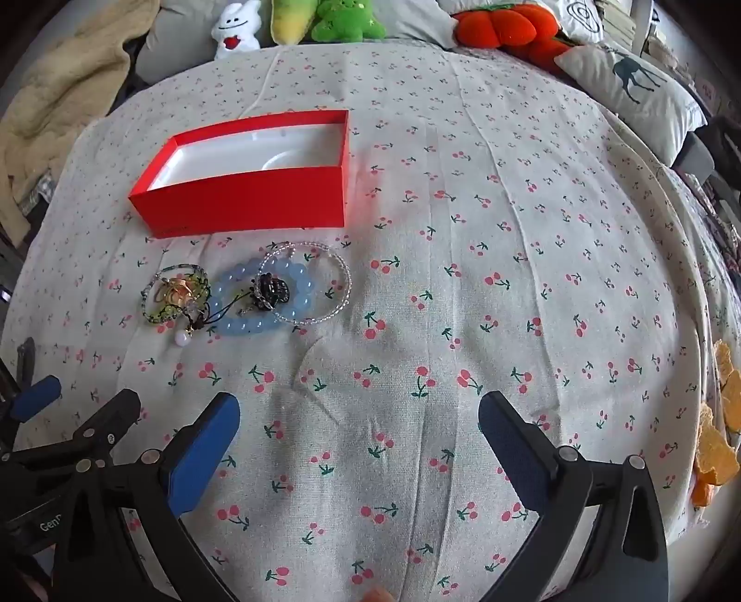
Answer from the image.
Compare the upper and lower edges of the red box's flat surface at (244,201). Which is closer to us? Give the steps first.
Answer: Normal (right, down, forward): (0.01, 0.88, -0.48)
Result: The upper edge.
